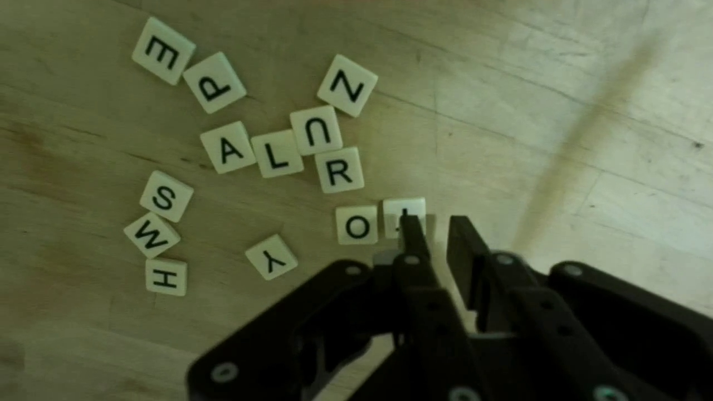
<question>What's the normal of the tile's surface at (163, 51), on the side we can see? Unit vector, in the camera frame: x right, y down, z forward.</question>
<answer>[0.00, 0.33, -0.94]</answer>
